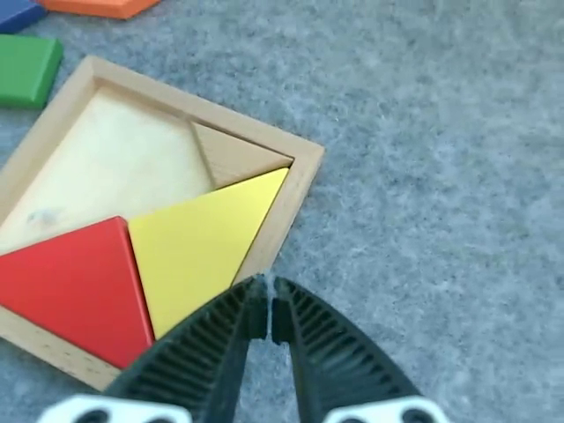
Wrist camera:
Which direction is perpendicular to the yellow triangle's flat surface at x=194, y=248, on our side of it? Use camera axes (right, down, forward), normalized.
x=-0.02, y=-0.32, z=-0.95
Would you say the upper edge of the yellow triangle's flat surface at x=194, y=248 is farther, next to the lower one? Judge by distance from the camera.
yes
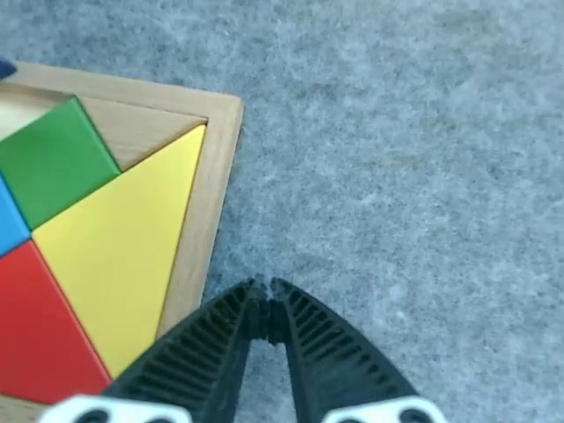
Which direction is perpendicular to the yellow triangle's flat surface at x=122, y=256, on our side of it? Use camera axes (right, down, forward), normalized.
x=-0.02, y=-0.19, z=-0.98
